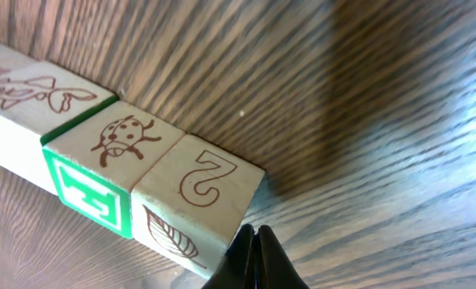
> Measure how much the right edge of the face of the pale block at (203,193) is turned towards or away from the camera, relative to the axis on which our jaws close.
14 degrees away.
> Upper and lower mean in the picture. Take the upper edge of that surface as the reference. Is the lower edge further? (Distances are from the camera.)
Nope.
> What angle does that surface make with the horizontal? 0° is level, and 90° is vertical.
85 degrees.
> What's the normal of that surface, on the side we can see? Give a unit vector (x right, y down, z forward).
[0.19, -0.67, -0.72]
